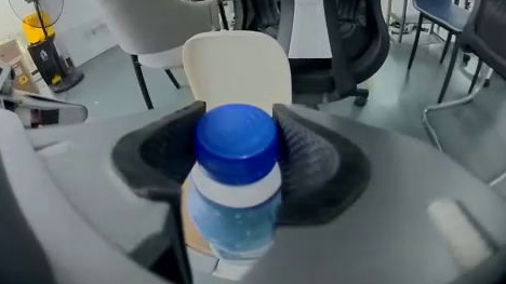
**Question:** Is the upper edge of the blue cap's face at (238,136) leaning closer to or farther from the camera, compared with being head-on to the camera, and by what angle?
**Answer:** Farther from the camera by 20°

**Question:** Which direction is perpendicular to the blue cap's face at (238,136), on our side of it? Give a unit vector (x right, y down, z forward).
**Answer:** (0.04, -0.31, -0.95)

